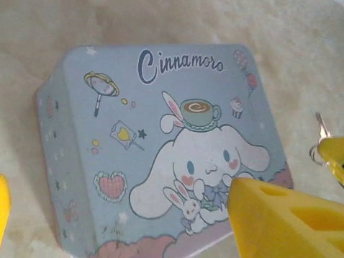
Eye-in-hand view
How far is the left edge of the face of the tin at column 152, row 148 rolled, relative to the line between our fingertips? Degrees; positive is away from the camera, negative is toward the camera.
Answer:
-28
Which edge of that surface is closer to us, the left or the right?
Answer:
the left edge
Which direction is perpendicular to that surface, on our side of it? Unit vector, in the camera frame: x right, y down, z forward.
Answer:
[0.62, -0.17, -0.77]
